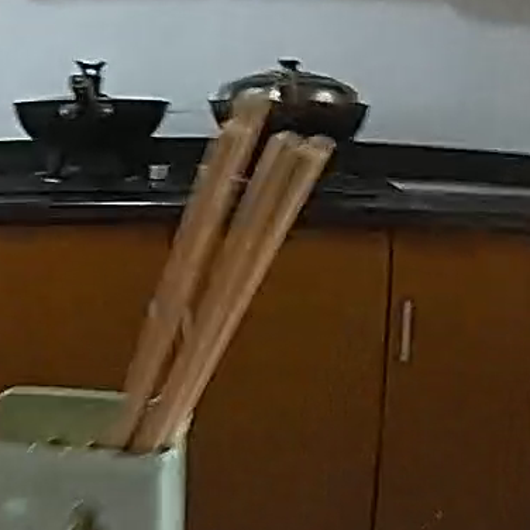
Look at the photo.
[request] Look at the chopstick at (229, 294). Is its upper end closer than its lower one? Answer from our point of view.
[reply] Yep.
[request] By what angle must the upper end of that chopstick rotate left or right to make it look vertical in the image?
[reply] Turn it 25° left.
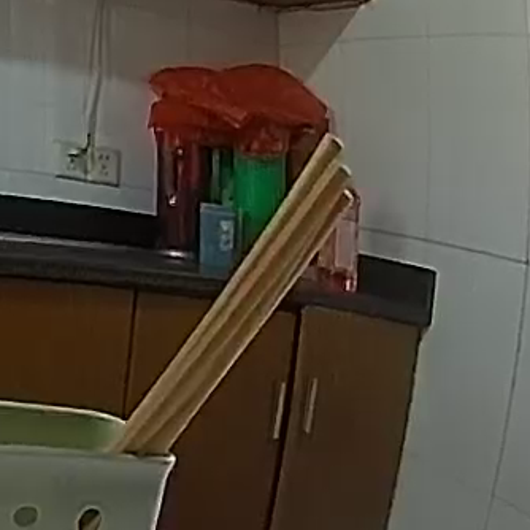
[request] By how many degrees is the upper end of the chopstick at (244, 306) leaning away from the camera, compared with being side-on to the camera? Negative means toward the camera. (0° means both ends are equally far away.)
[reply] -7
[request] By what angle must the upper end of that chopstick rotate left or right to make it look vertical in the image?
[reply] Turn it 36° left.
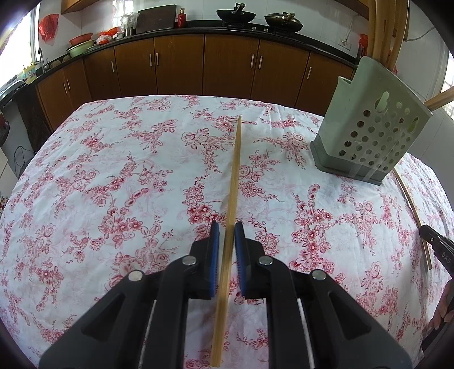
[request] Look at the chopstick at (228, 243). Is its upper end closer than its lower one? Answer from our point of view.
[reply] Nope.
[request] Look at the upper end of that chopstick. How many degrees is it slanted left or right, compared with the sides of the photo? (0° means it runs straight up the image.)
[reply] 6° right.
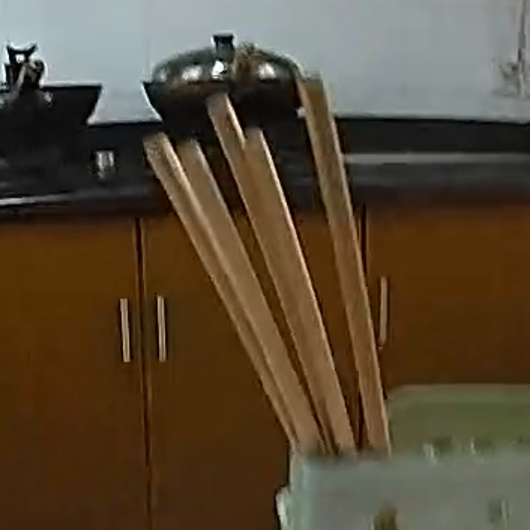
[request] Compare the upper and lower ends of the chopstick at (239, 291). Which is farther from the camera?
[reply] Lower.
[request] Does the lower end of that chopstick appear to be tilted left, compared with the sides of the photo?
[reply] Nope.
